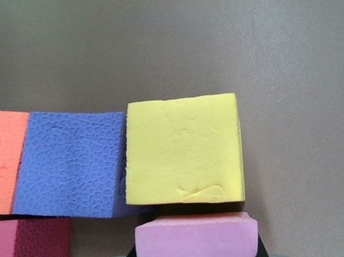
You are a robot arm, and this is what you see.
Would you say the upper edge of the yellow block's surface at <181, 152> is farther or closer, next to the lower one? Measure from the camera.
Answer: Farther
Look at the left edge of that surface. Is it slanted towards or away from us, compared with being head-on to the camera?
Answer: Away
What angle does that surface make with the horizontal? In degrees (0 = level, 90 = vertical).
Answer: 1°
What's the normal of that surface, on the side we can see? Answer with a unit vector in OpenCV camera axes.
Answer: x=-0.26, y=-0.28, z=-0.92
